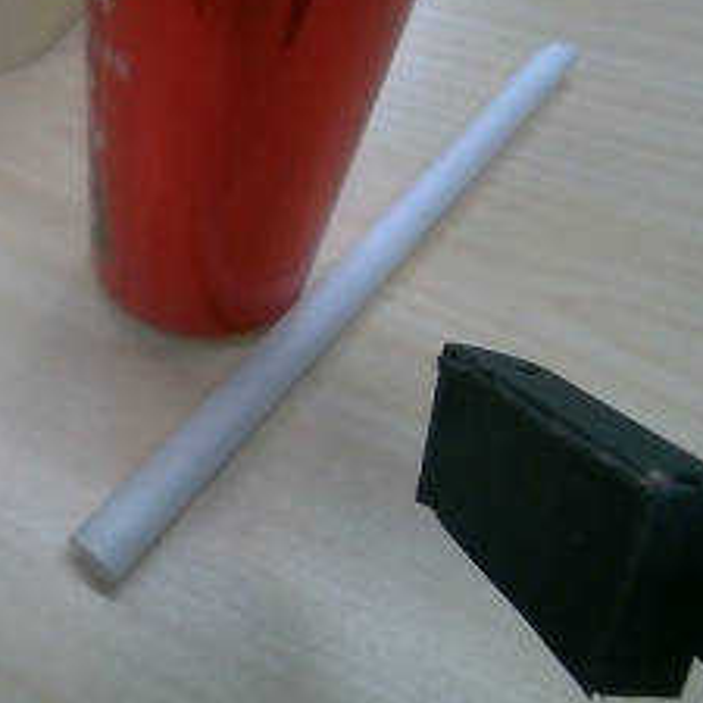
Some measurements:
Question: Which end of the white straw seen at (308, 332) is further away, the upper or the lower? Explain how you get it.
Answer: Ends: upper (570, 44); lower (90, 571)
Axis, lower to upper (right, down, forward): (0.50, -0.62, 0.60)
Result: Upper

